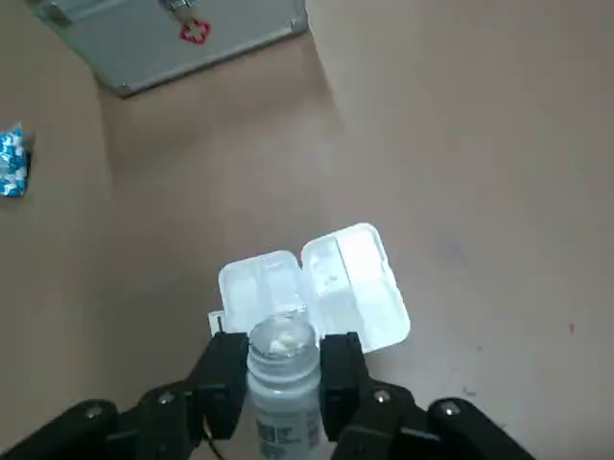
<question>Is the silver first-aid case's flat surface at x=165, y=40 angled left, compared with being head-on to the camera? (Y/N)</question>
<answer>N</answer>
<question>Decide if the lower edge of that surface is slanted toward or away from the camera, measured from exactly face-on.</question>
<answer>away</answer>
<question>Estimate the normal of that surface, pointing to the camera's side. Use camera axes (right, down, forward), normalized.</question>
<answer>(0.29, 0.91, -0.31)</answer>
